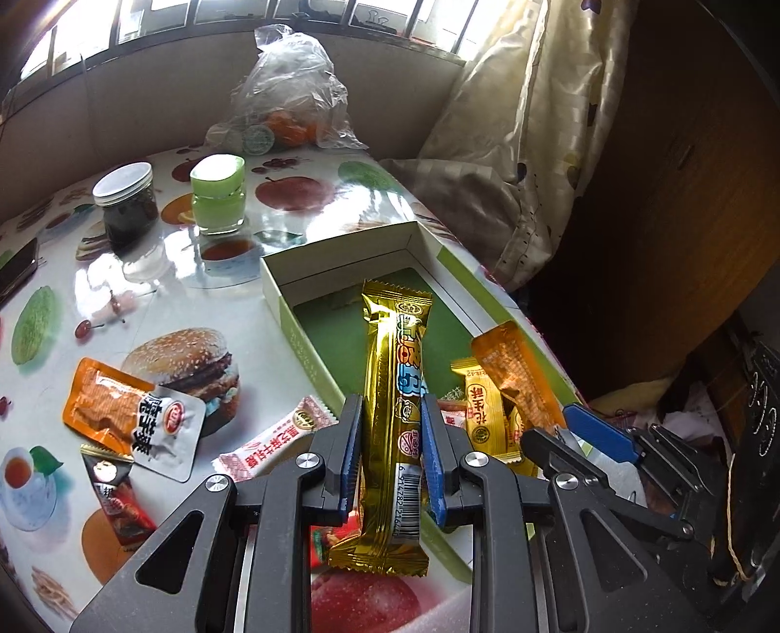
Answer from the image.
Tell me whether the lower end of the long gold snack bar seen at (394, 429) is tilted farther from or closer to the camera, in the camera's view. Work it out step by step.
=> Ends: lower (388, 575); upper (398, 281)
Axis, upper to lower (right, down, forward): (-0.04, 0.83, -0.55)
Result: Closer
